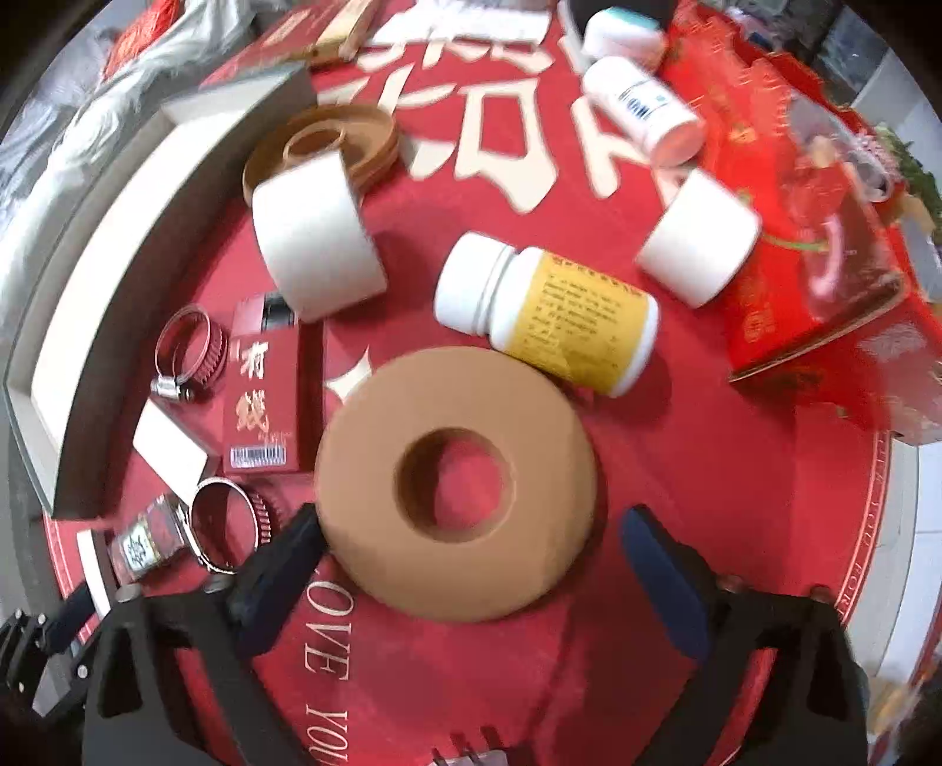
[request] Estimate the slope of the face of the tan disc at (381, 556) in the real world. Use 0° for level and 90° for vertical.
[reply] 3°
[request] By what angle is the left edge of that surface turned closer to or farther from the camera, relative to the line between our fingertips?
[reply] closer by 1°
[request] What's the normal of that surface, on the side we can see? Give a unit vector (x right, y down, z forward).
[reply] (0.02, -0.32, -0.95)
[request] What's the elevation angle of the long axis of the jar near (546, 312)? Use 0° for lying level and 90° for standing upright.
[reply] 5°
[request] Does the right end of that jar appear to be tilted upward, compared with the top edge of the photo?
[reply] no
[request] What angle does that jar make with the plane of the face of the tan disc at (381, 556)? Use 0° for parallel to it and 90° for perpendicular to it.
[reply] 3°
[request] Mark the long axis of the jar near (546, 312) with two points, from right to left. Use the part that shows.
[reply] (649, 358) and (441, 273)
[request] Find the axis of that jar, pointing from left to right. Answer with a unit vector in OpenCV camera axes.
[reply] (0.91, 0.39, -0.17)
